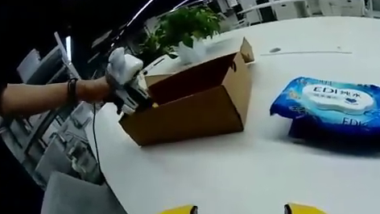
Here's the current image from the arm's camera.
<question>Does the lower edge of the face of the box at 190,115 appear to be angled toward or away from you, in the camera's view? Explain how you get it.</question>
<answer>Normal (right, down, forward): (-0.36, 0.61, -0.71)
Result: away from me</answer>
